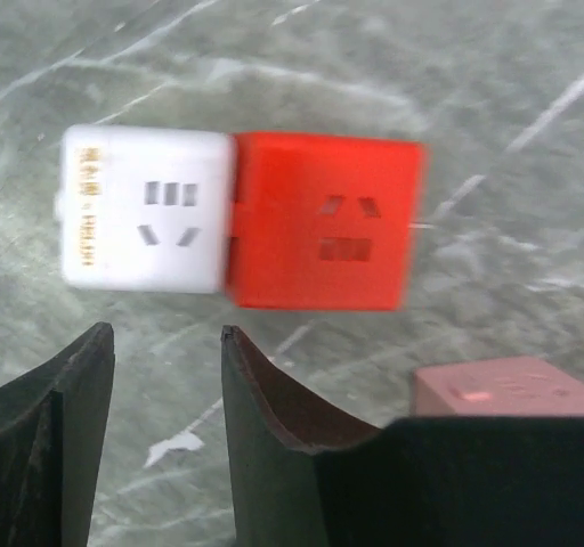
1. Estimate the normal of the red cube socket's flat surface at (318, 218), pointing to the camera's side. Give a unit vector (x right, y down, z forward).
x=0.31, y=0.22, z=-0.93
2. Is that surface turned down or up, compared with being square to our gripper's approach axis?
up
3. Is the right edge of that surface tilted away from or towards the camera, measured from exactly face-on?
away
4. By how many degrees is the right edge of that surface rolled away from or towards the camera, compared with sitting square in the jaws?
6 deg away
